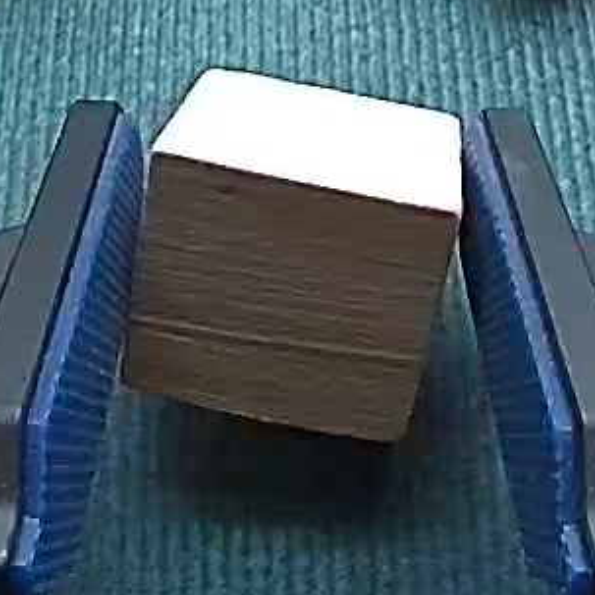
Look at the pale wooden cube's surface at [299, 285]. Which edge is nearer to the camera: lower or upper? upper
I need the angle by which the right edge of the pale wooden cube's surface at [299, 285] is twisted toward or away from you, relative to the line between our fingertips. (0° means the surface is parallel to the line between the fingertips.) 10 degrees toward
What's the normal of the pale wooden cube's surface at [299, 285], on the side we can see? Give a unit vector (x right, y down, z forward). x=-0.15, y=0.55, z=-0.82
